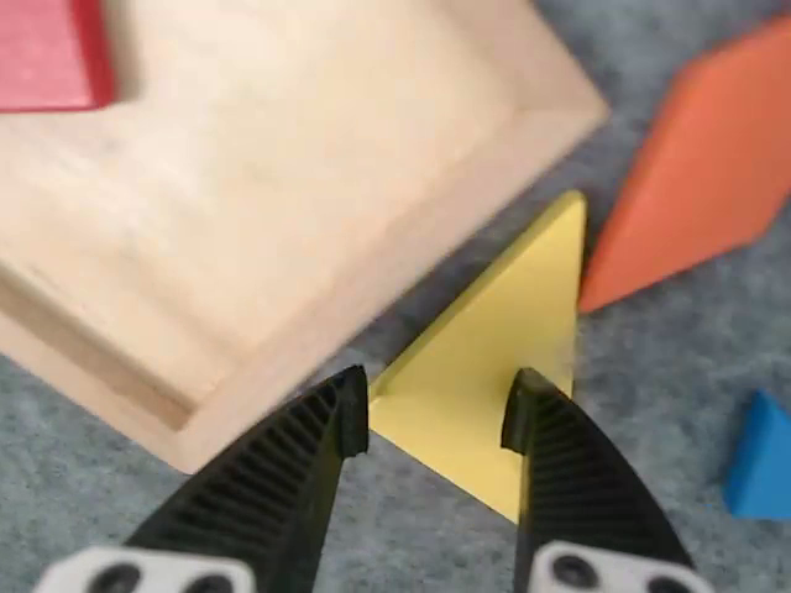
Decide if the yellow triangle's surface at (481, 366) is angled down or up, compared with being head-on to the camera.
down

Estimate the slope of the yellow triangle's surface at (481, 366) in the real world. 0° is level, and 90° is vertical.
3°

